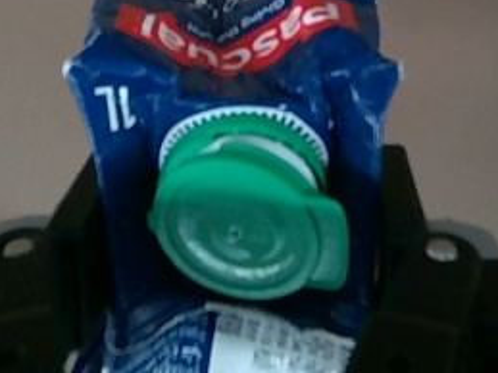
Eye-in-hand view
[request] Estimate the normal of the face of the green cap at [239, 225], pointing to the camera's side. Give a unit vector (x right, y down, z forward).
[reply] (-0.17, 0.59, -0.79)
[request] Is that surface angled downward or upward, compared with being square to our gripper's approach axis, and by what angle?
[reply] 9° down
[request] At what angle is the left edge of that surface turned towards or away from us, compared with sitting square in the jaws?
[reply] 7° away
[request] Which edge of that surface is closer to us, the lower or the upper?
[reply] upper
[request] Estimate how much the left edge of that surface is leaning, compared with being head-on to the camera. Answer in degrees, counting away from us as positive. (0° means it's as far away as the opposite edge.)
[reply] 13
